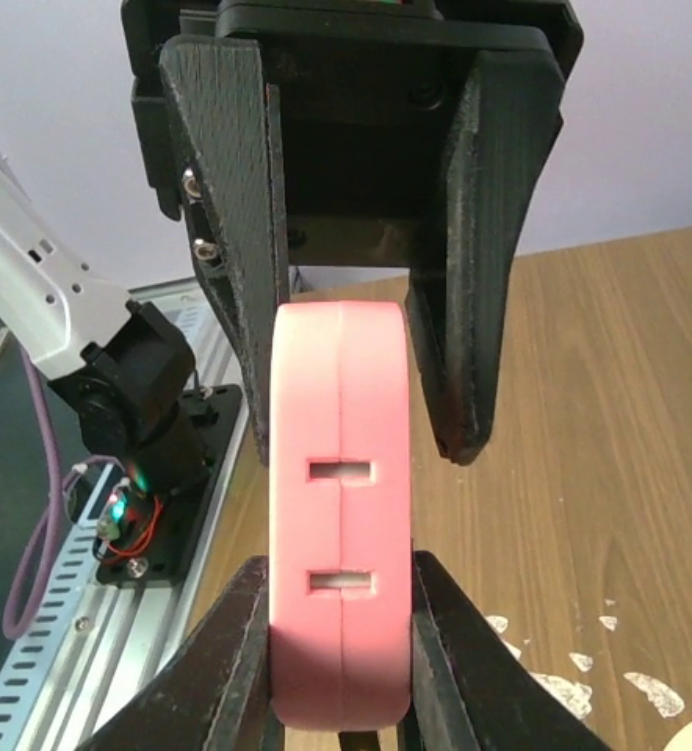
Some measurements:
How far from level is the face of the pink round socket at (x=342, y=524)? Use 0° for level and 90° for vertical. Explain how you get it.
Normal (right, down, forward): (0.01, -0.19, -0.98)
Up: (-0.26, -0.73, -0.63)
Result: 41 degrees
